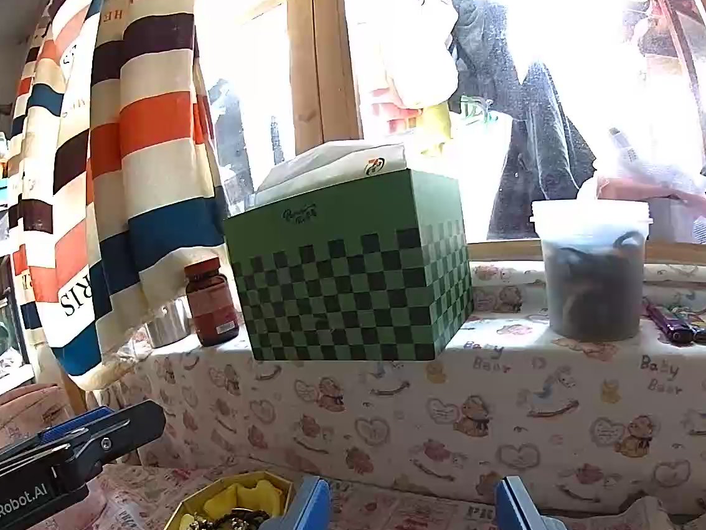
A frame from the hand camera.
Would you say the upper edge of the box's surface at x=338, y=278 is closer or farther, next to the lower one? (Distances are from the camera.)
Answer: closer
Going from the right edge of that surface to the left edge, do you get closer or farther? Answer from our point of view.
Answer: farther
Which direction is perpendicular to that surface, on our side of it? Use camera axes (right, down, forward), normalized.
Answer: [-0.48, 0.18, -0.86]
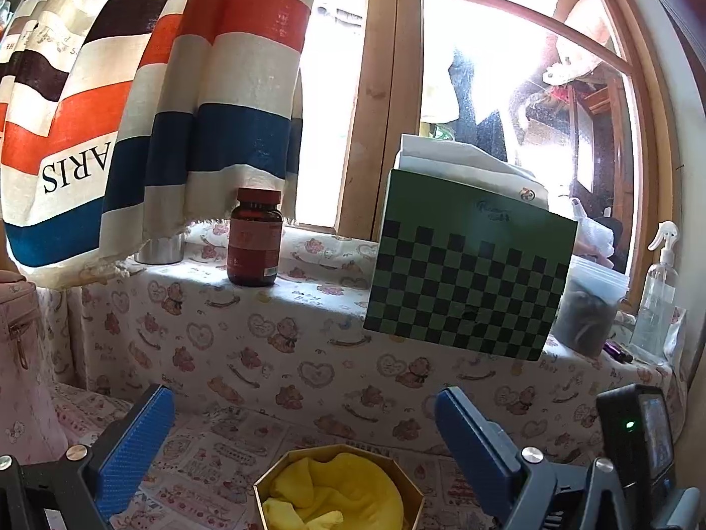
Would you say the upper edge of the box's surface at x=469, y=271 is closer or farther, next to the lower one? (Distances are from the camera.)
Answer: closer
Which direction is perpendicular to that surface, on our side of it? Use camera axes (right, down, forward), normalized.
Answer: [-0.09, 0.20, -0.98]
